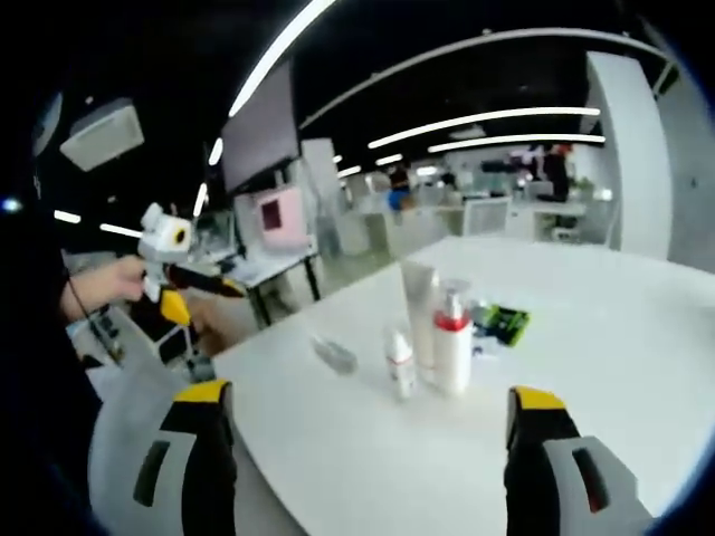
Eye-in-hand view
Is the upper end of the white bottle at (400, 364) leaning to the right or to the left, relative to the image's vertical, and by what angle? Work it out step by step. Ends: upper (394, 329); lower (406, 399)
Result: 10 deg left.
